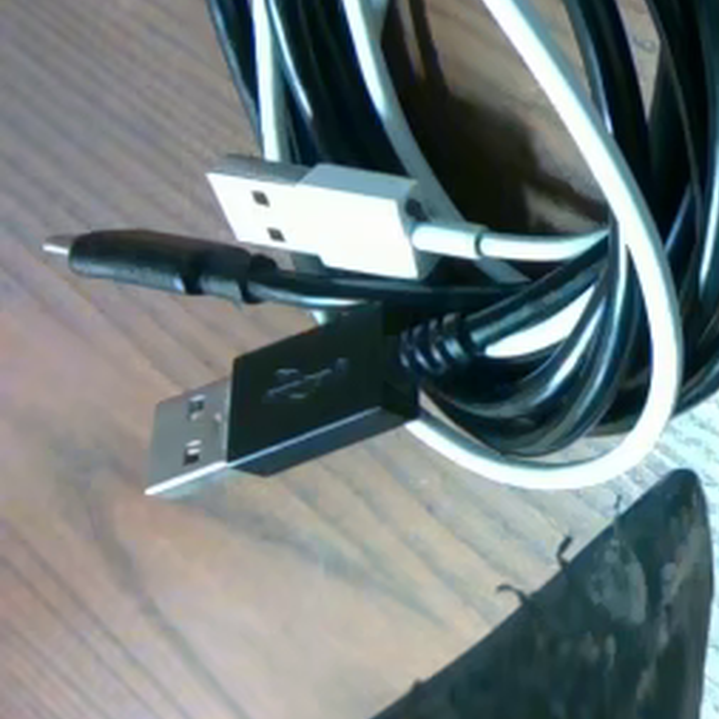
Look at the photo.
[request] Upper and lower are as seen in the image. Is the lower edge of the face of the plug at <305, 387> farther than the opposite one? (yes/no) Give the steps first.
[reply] Normal (right, down, forward): x=-0.59, y=-0.33, z=-0.74
Result: no
